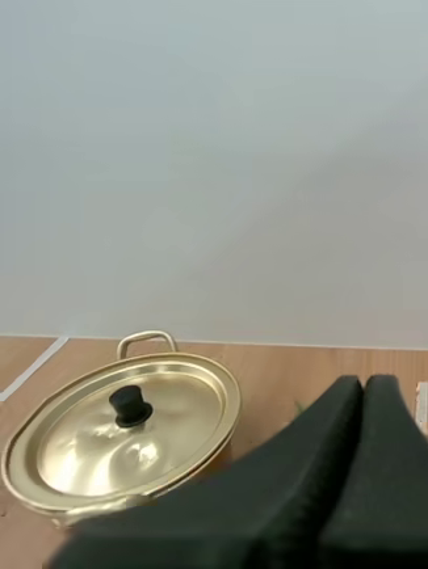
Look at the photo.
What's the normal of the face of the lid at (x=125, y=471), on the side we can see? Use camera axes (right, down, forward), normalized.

x=-0.16, y=-0.87, z=-0.47

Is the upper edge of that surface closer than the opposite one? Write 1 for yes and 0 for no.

0

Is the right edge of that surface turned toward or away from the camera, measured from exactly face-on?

Toward

